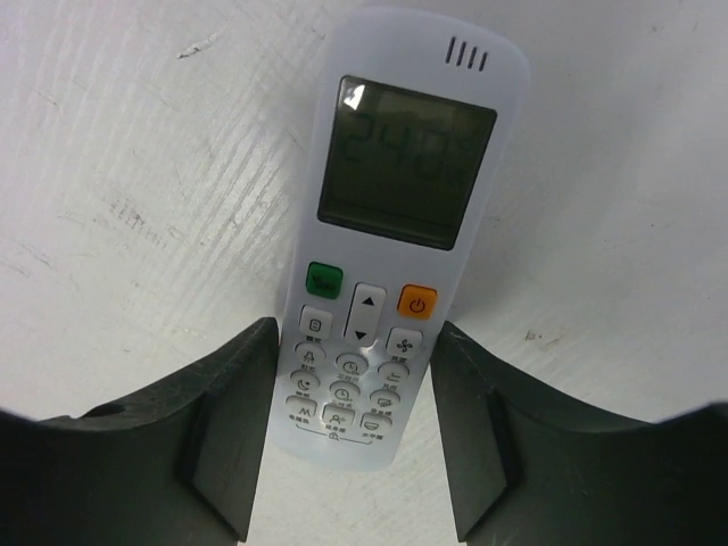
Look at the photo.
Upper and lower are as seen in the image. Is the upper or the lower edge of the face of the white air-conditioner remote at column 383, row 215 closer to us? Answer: the upper edge
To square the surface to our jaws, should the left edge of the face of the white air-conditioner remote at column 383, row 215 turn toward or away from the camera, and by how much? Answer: turn it 5° toward the camera
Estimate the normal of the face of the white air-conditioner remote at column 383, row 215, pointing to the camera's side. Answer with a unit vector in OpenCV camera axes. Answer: x=-0.08, y=0.45, z=-0.89
